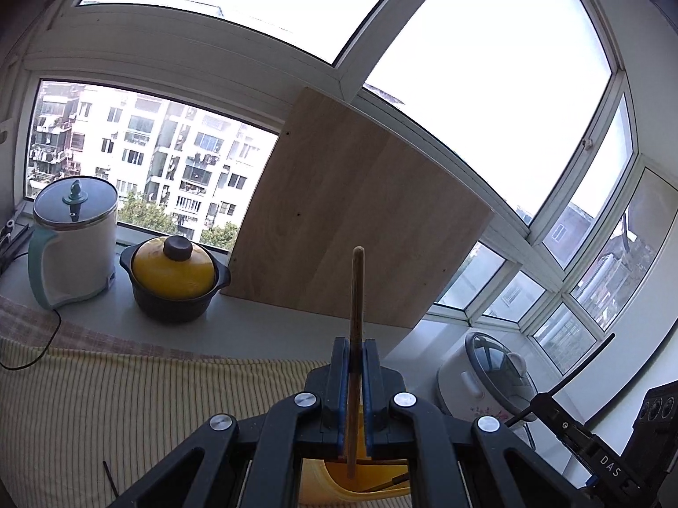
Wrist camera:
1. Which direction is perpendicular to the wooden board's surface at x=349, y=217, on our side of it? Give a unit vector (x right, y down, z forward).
(0.31, 0.50, -0.81)
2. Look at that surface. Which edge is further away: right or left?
The right edge.
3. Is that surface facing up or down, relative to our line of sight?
Down.
